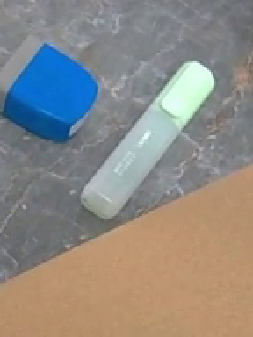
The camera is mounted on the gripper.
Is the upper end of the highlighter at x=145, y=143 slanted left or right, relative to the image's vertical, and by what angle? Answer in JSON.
{"direction": "right", "degrees": 39}

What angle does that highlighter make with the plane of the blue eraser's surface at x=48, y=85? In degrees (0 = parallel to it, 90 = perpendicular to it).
1°.

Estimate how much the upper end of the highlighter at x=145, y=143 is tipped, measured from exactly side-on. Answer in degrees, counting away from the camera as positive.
39

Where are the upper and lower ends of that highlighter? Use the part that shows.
x=206, y=67 and x=90, y=211

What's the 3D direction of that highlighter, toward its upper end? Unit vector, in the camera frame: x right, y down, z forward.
x=0.51, y=-0.63, z=0.59

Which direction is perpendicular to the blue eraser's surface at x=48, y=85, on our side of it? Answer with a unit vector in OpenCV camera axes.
x=0.33, y=-0.51, z=-0.80

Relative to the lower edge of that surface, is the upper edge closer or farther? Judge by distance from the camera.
Farther.

